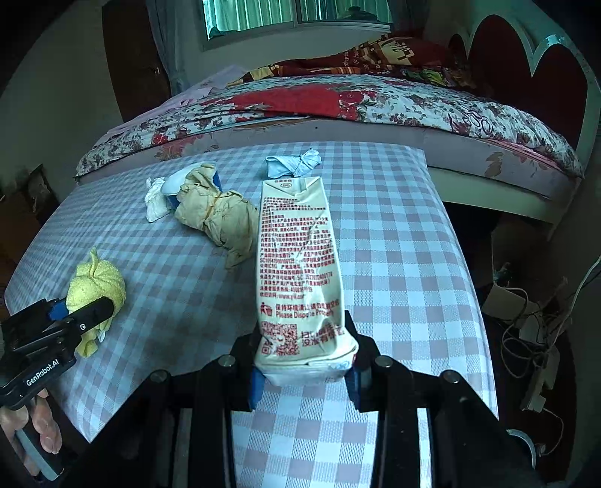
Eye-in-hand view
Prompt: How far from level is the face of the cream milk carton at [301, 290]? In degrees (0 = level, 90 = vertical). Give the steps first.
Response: Normal (right, down, forward): [-0.12, -0.66, -0.74]
Up: [-0.12, -0.69, -0.71]
Result: 3°.

